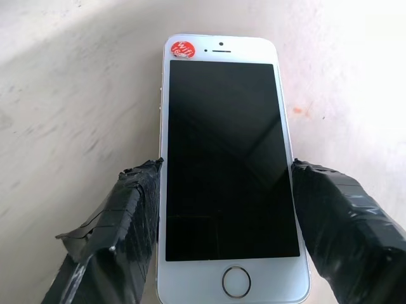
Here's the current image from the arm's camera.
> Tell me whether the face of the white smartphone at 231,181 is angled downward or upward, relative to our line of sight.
Up.
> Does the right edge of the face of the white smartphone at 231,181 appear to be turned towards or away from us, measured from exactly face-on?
Away.
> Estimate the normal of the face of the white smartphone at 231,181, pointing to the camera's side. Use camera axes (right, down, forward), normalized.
[0.09, -0.37, -0.92]
